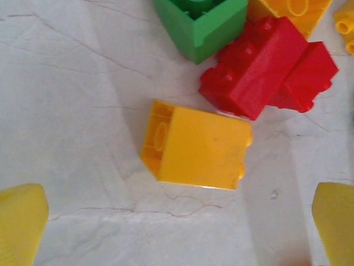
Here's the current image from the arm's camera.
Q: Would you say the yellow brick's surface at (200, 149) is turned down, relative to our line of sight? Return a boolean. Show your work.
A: Normal (right, down, forward): [0.35, 0.19, -0.92]
Result: True
